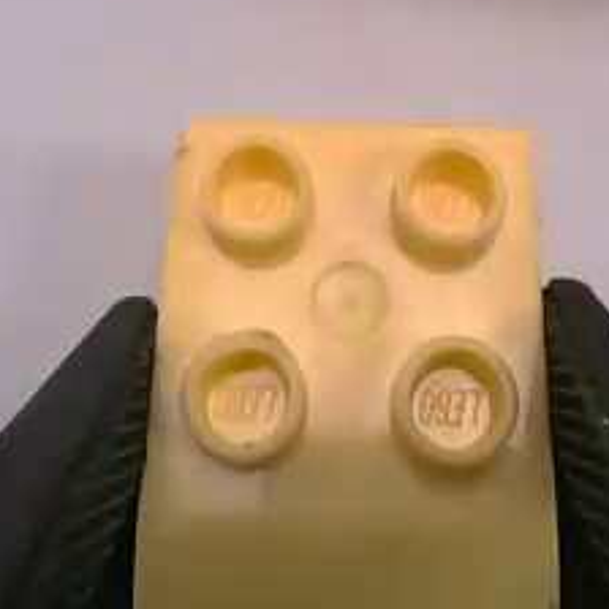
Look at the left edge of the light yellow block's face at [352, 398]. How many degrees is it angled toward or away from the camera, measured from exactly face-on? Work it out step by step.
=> Normal (right, down, forward): (-0.04, -0.17, -0.99)
Result: 0 deg.
